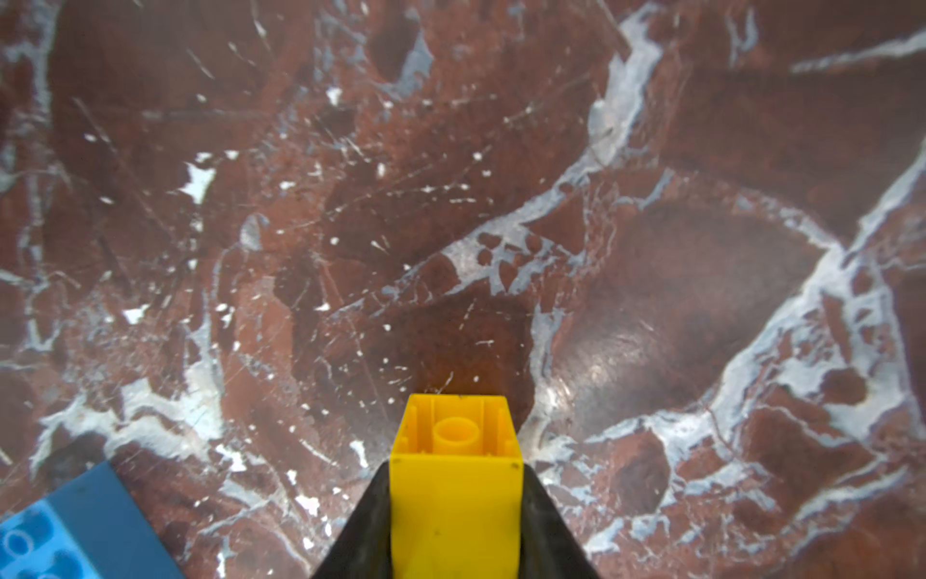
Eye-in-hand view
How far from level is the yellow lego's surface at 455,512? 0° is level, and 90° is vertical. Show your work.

Normal (right, down, forward): x=0.04, y=0.03, z=-1.00
Up: x=-0.03, y=0.14, z=-0.99
Result: 7°

